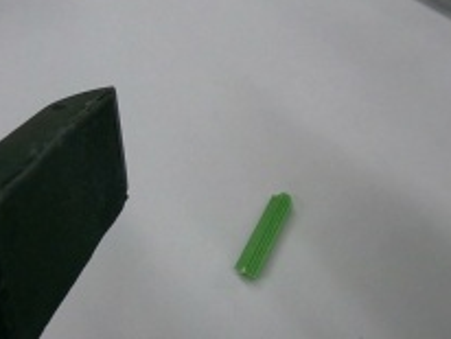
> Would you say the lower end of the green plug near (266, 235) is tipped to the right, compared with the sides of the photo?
No
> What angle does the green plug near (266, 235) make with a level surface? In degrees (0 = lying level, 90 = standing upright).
0°
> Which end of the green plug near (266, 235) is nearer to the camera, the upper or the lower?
Lower
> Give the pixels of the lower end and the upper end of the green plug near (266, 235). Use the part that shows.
(243, 279) and (287, 193)
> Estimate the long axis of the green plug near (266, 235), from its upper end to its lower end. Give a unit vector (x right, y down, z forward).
[-0.50, 0.83, -0.25]
